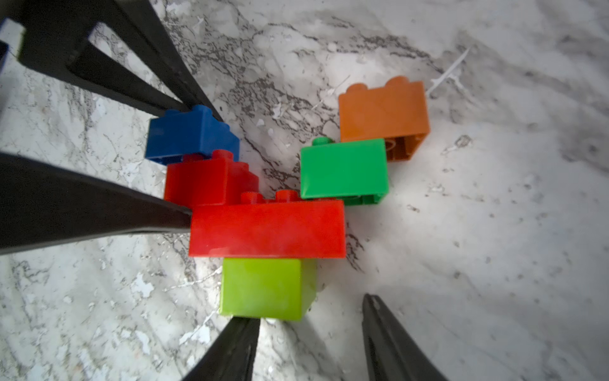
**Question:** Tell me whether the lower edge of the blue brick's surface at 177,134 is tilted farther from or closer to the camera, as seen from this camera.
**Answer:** Closer

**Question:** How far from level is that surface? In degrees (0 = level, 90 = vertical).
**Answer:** 1°

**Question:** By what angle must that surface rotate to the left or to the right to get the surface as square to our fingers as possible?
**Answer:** Turn it 15° right

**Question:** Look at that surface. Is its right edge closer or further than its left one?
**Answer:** Closer

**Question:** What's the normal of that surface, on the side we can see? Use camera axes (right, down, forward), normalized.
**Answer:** [-0.23, -0.17, -0.96]

